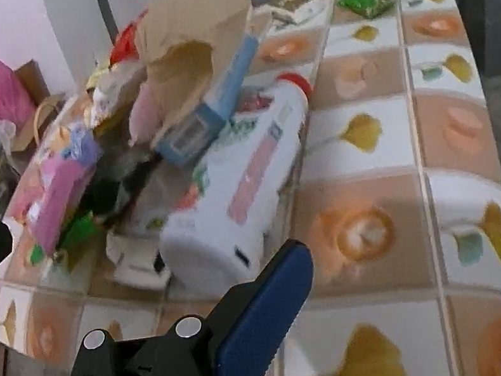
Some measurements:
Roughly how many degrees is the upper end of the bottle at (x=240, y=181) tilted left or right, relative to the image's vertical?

25° right.

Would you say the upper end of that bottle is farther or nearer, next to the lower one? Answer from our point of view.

Farther.

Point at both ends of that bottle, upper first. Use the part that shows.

(x=298, y=74) and (x=194, y=292)

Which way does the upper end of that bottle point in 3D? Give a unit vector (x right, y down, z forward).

x=0.35, y=-0.71, z=0.61

